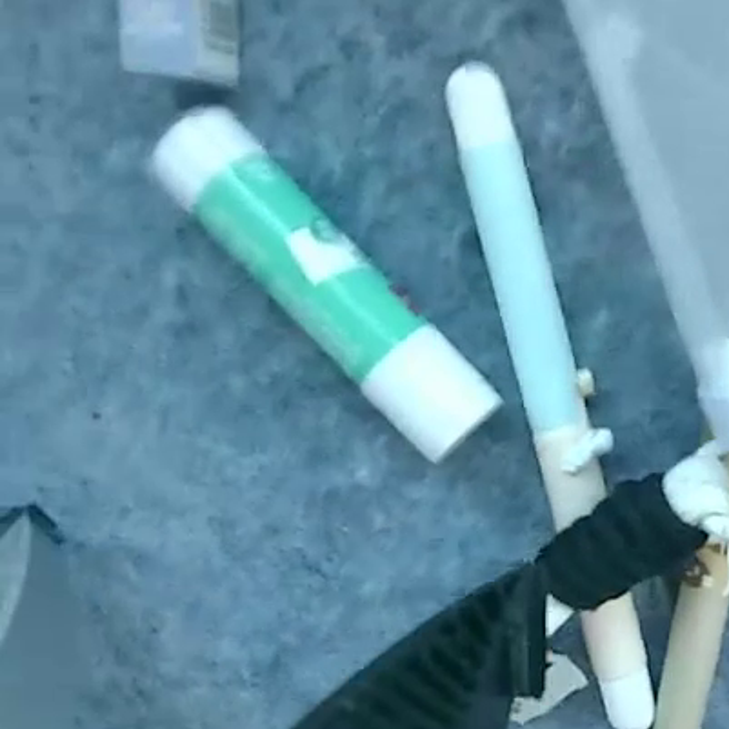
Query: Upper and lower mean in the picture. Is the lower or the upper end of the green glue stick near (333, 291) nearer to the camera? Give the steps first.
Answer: Ends: upper (176, 122); lower (468, 435)
Axis, lower to upper (right, down, forward): x=-0.64, y=-0.72, z=0.28
Result: The lower end
